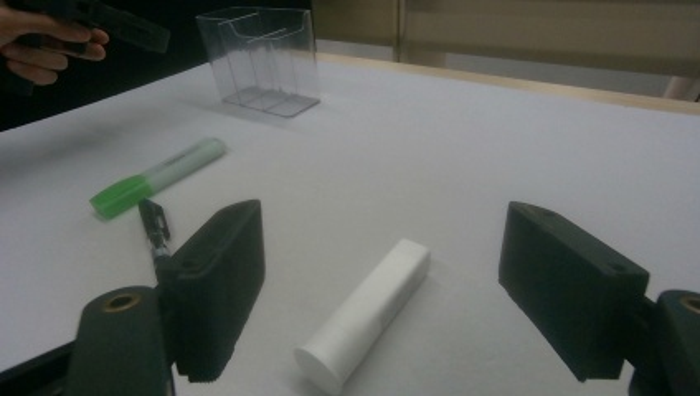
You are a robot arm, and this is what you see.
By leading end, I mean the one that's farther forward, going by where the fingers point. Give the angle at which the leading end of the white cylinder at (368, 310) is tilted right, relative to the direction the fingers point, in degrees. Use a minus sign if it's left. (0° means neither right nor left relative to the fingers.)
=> 38
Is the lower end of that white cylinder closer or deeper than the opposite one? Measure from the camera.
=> closer
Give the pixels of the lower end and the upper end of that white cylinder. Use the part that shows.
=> (308, 380) and (423, 245)
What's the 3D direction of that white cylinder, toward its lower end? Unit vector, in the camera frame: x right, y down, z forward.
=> (-0.60, 0.47, -0.65)
